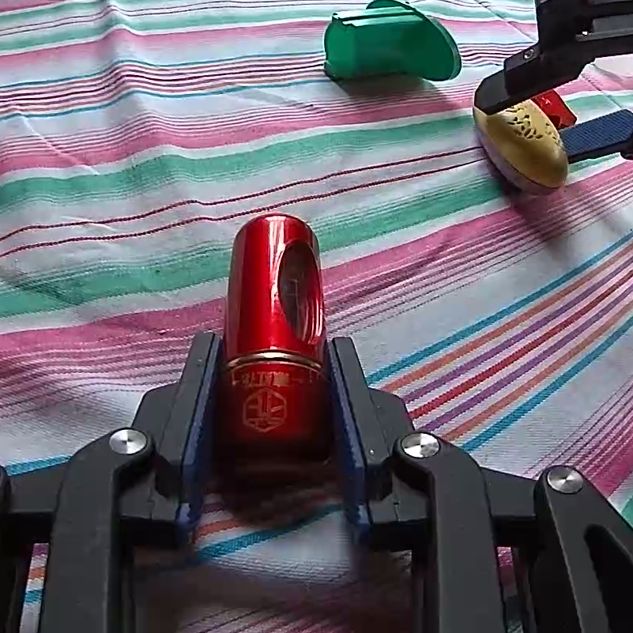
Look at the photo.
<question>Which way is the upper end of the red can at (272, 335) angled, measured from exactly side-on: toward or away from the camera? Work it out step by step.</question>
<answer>Ends: upper (277, 214); lower (267, 456)
Axis, lower to upper (right, down, forward): (-0.02, -0.86, 0.50)
Result: Away from the camera.</answer>
